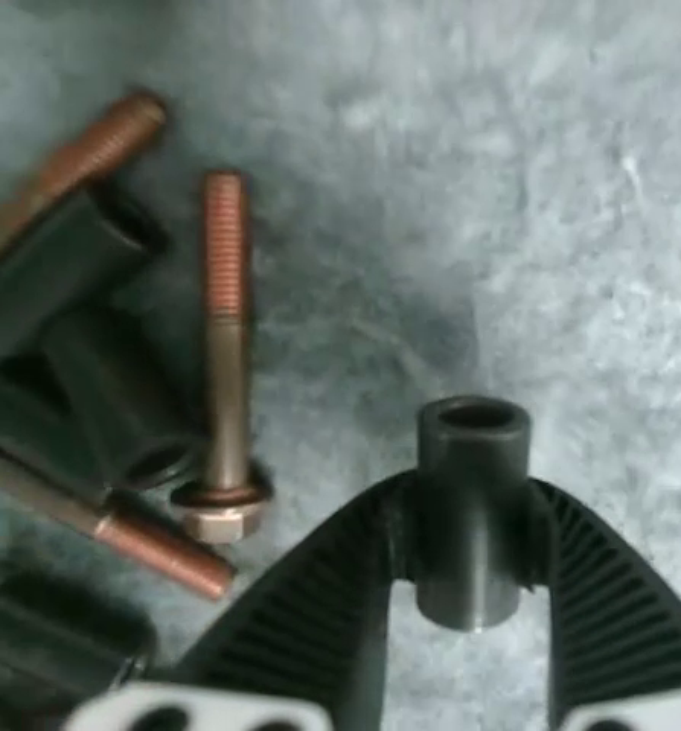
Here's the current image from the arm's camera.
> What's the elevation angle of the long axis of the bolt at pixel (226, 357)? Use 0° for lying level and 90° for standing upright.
3 deg
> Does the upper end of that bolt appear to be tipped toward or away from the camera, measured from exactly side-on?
toward
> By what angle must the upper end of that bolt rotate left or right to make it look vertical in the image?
turn it 1 deg right
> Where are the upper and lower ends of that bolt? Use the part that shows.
(223, 171) and (228, 542)
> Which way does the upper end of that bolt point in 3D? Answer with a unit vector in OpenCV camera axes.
(0.01, -0.99, -0.17)
